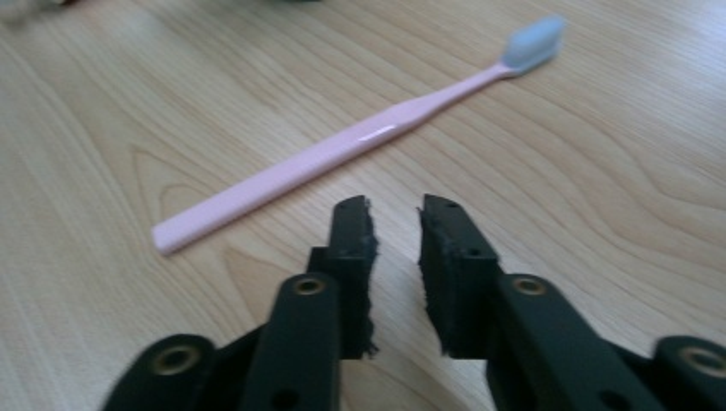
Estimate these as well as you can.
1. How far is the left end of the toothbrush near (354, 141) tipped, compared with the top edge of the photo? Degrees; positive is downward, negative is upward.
27
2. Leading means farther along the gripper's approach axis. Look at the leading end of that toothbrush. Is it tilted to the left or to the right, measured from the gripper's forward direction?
right
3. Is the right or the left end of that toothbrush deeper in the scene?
right
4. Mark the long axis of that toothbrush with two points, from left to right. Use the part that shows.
(153, 242) and (568, 35)
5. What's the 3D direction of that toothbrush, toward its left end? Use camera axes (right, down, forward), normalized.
(-0.87, 0.47, -0.15)
